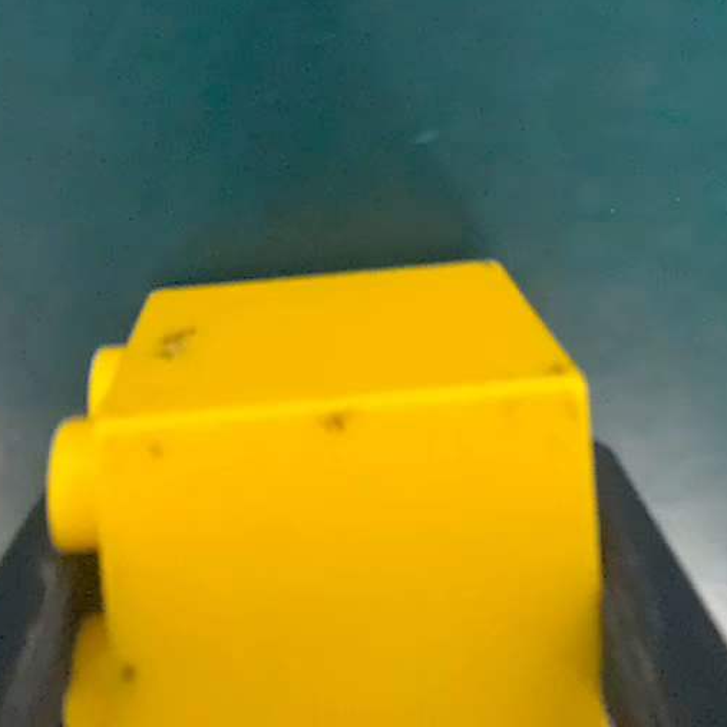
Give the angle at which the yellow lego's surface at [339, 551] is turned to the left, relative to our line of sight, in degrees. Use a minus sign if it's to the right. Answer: -5
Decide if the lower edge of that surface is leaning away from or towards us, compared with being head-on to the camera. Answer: Away.
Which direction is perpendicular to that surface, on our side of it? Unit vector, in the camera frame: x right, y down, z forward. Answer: [0.10, 0.34, -0.94]
